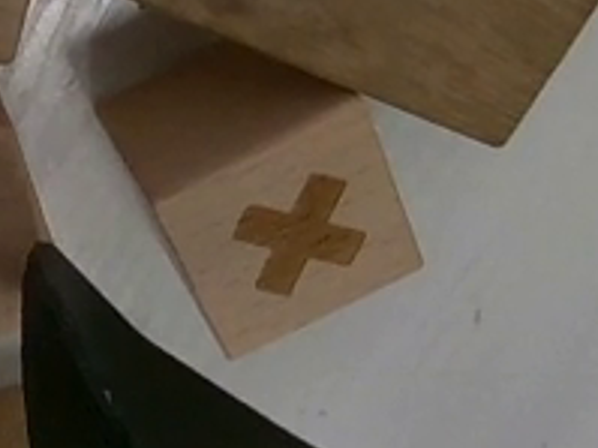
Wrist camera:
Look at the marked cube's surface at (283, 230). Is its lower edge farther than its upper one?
yes

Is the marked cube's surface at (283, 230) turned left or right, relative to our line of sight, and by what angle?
right by 25°

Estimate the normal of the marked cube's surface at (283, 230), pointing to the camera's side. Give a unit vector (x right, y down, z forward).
[0.37, 0.50, -0.78]

